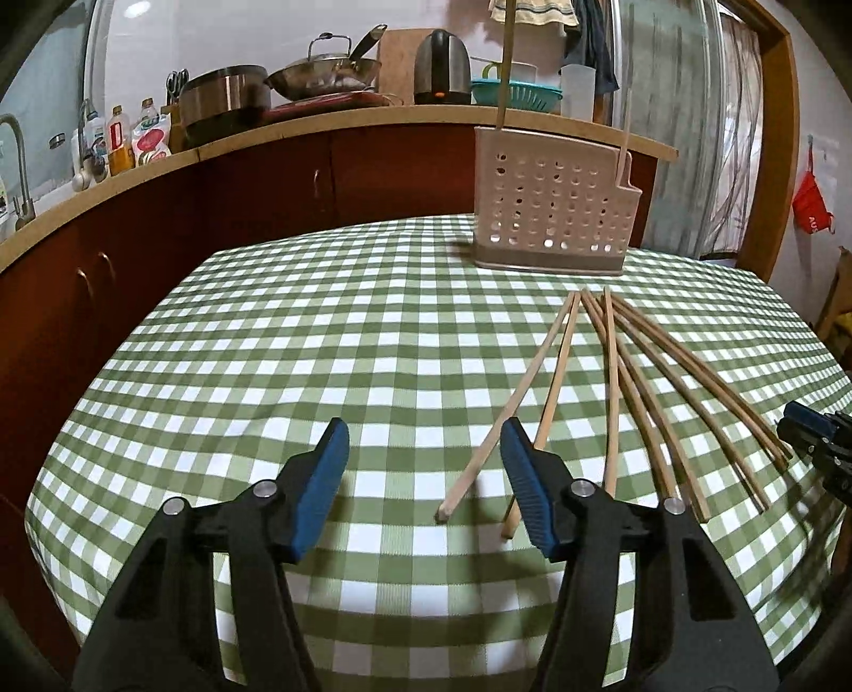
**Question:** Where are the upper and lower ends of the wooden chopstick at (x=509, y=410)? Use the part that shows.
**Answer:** (x=571, y=293) and (x=436, y=520)

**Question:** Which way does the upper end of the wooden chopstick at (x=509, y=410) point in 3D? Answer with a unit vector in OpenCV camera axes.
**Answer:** [0.55, -0.52, 0.65]

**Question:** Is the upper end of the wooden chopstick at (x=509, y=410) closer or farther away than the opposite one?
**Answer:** farther away

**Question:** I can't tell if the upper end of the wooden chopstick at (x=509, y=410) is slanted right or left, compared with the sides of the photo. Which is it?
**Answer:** right

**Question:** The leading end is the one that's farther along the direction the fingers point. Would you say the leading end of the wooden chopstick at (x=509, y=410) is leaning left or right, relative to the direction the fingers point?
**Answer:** right

